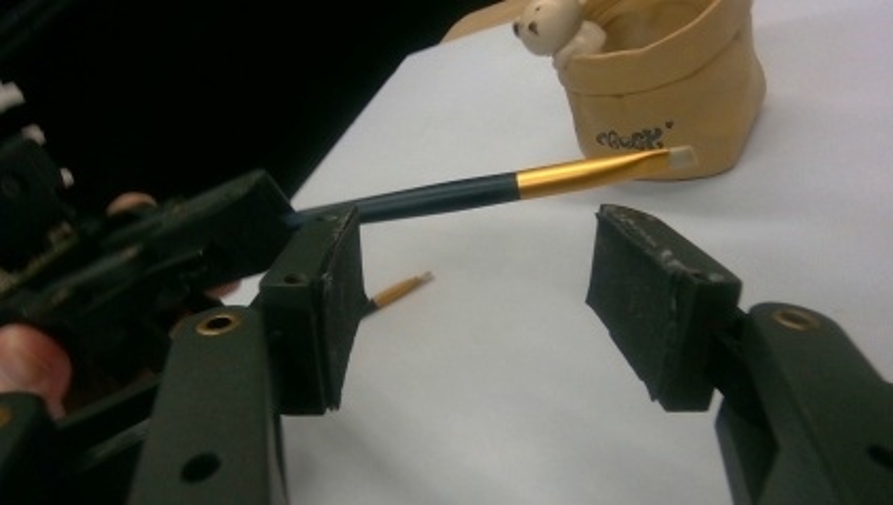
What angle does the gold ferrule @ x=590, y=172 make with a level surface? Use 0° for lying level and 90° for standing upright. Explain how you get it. Ends: right x=669, y=157; left x=519, y=186
Axis, left to right (right, down, forward): (0.98, -0.19, 0.02)
Up: (-0.56, -0.58, -0.59)
Result: 26°
